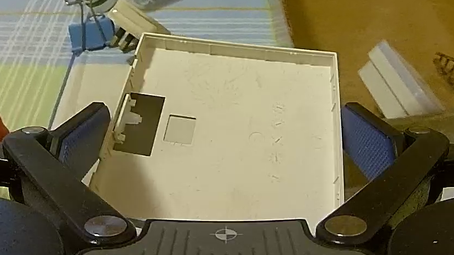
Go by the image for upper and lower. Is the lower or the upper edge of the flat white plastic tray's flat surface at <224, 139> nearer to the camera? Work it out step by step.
Normal (right, down, forward): (0.02, -0.46, -0.89)
Result: The lower edge
